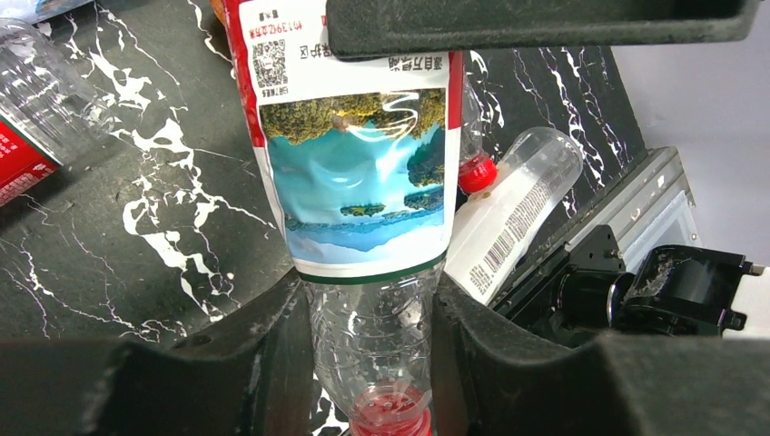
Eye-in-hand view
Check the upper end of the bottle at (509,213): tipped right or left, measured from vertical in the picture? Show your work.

Ends: upper (565,134); lower (456,285)
Result: Right.

